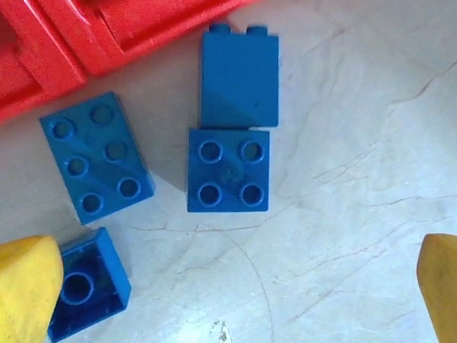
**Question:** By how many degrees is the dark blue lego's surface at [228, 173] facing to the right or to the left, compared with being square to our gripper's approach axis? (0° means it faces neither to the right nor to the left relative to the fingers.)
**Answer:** Right by 9 deg

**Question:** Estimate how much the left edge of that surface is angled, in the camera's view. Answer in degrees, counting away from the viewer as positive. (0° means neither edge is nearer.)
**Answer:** -6

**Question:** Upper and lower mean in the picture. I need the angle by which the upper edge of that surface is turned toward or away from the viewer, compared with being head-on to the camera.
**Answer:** Toward by 6 deg

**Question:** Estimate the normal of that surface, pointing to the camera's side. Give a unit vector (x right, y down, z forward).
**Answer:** [0.11, 0.09, -0.99]

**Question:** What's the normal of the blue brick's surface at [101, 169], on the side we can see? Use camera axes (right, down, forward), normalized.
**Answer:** [0.16, 0.11, -0.98]

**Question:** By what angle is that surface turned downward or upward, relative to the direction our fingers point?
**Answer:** Up by 29 deg

